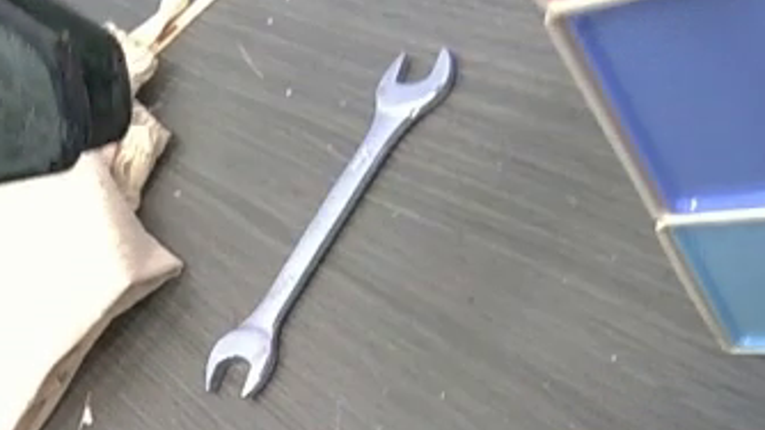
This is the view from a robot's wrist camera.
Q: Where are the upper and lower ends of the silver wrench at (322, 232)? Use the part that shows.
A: (439, 45) and (219, 396)
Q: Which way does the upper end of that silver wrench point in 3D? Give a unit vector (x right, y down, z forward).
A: [0.49, -0.83, 0.26]
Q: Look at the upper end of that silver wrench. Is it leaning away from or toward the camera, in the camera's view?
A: Away.
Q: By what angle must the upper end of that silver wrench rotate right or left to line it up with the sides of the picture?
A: Turn it 32 degrees left.
